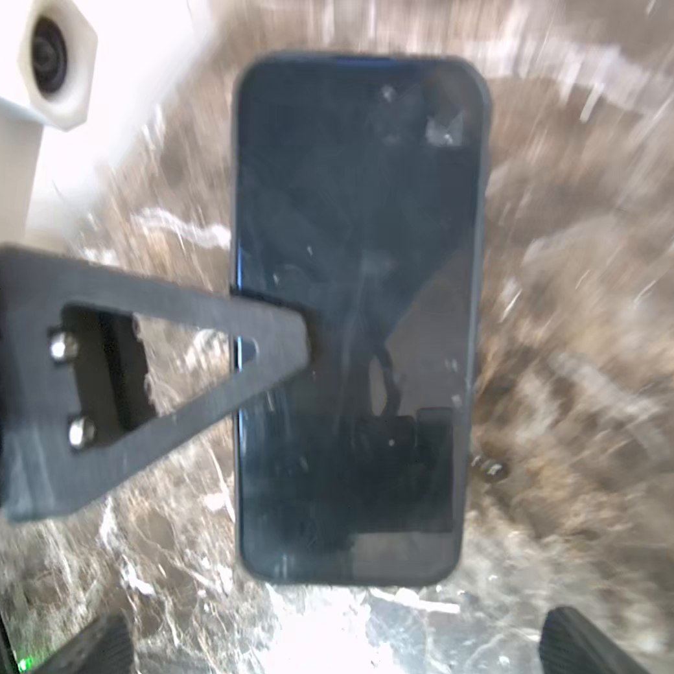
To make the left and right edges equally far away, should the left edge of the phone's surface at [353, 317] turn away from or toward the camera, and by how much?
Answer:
turn it away from the camera by 2 deg
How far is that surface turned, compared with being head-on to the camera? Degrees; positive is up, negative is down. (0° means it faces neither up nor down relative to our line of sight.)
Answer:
0
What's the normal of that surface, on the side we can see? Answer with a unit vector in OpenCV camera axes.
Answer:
x=0.01, y=0.04, z=-1.00
